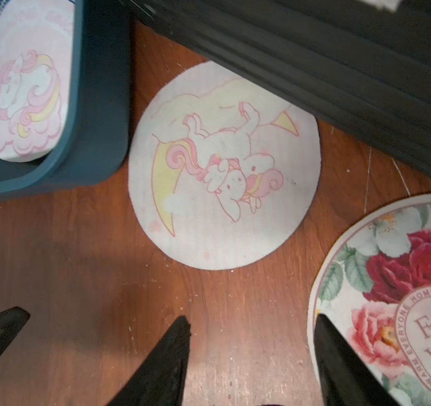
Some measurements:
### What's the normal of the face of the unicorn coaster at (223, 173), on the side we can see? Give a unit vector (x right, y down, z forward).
(-0.40, -0.09, -0.91)

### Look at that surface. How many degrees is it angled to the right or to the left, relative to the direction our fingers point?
16 deg to the left.

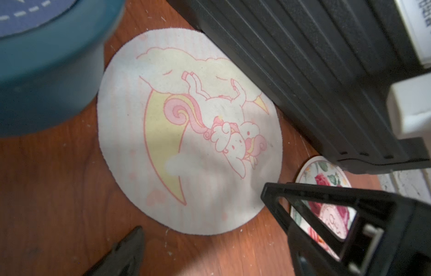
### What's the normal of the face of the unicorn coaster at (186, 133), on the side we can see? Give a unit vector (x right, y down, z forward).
(0.50, -0.24, -0.84)

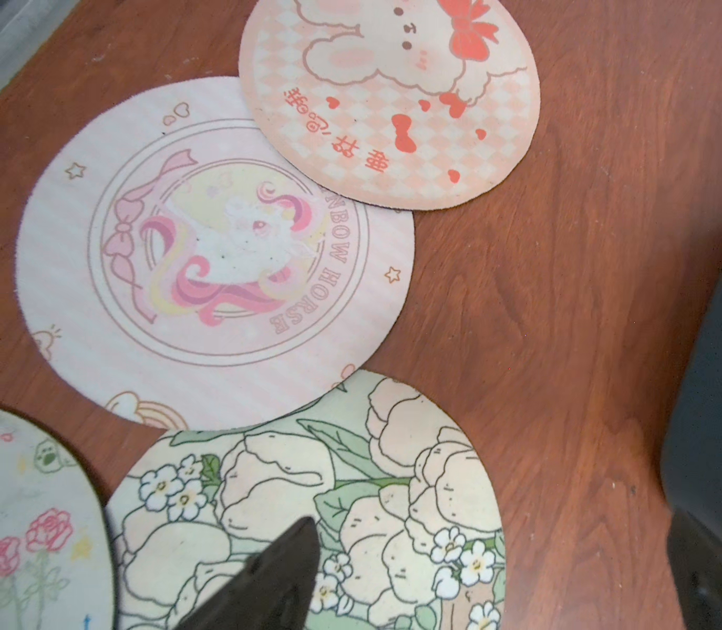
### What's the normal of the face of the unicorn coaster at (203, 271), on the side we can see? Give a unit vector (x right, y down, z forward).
(-0.17, -0.24, -0.96)

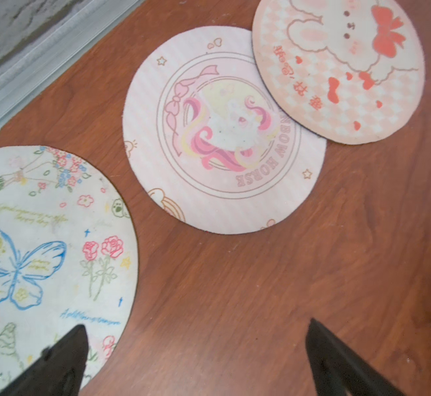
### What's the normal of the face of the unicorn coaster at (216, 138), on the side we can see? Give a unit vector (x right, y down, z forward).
(0.16, -0.18, -0.97)

